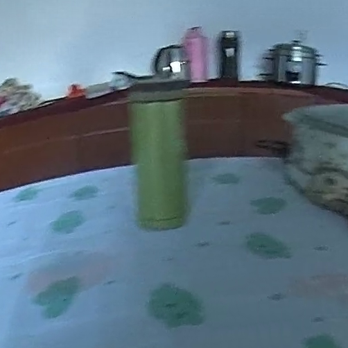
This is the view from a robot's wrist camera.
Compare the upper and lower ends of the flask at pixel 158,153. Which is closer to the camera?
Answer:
the upper end
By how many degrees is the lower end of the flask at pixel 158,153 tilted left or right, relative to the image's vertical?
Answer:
right by 6°
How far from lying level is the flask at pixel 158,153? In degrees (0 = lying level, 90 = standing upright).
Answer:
88°
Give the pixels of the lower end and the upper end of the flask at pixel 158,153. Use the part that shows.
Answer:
166,229 and 151,77
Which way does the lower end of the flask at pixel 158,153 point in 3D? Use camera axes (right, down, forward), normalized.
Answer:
(0.08, 0.95, 0.31)
